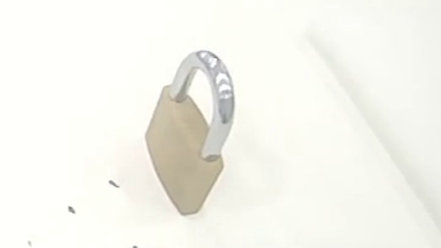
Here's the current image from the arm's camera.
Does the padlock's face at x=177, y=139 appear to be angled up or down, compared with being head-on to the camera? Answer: down
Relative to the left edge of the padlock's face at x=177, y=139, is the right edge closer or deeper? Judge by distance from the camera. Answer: closer
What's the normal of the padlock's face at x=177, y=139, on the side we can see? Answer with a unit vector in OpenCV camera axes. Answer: x=-0.83, y=0.13, z=-0.54
